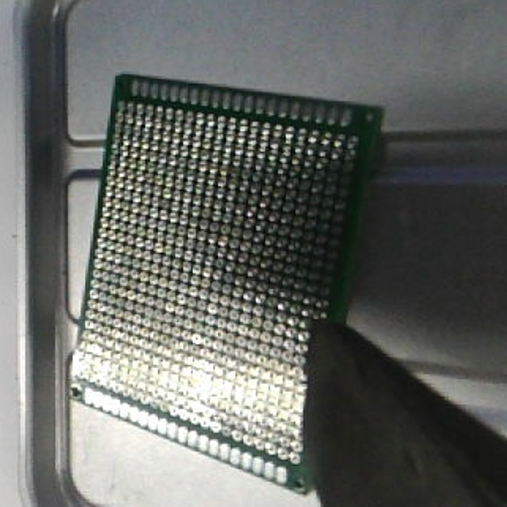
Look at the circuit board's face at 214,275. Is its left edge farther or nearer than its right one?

Farther

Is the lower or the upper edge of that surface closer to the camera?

Upper

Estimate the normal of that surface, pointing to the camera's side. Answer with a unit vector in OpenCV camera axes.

(-0.36, 0.11, -0.93)

